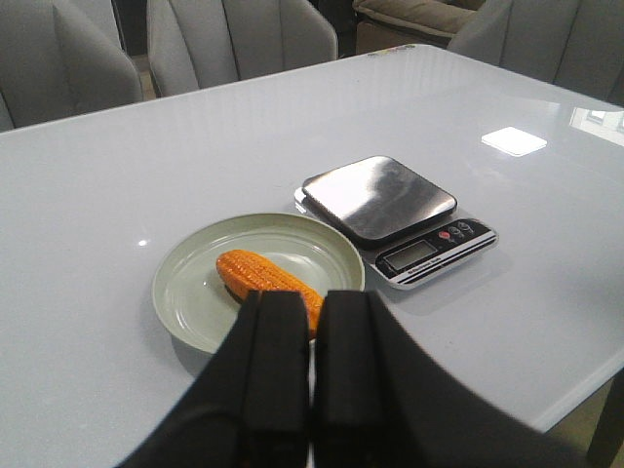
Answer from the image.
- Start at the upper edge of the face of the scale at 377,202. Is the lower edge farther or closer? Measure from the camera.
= closer
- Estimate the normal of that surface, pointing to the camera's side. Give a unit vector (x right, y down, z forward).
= x=0.00, y=-0.79, z=-0.61
